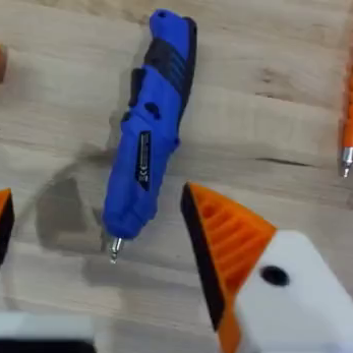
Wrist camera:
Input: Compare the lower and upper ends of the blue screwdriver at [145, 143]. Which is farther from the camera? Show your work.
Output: Ends: lower [112, 262]; upper [181, 13]
Axis, upper to lower (right, down, forward): [-0.26, 0.96, -0.09]
Result: the upper end
